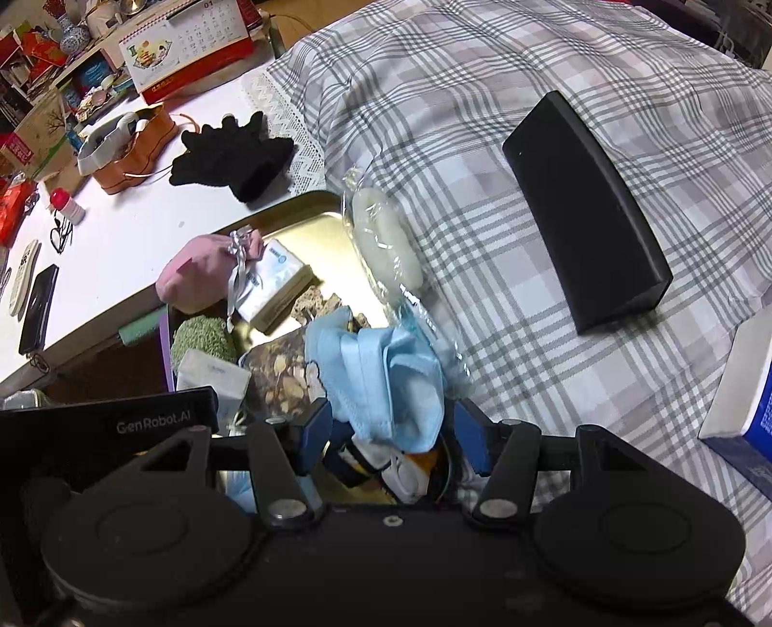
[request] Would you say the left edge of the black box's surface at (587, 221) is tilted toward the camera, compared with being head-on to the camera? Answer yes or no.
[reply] no
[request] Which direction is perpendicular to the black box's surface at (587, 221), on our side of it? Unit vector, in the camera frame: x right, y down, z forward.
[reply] (-0.93, -0.03, -0.38)
